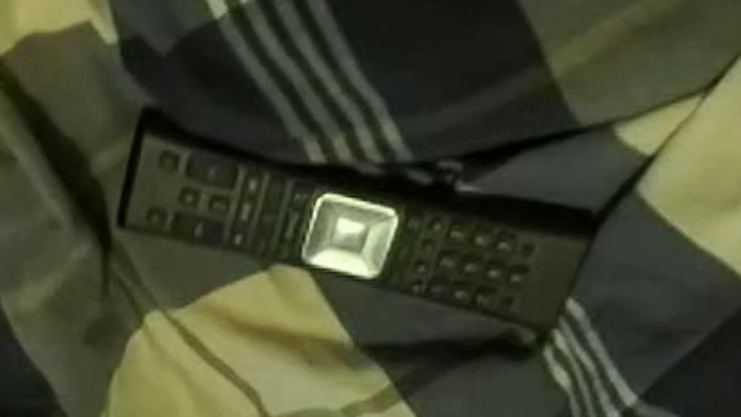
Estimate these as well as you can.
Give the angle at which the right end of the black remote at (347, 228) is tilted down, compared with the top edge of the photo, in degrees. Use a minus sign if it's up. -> 12
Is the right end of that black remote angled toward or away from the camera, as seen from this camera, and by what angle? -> 6° away
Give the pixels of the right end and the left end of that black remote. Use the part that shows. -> (579, 278) and (124, 180)
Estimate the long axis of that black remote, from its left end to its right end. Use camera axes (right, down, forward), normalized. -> (0.97, 0.21, 0.12)
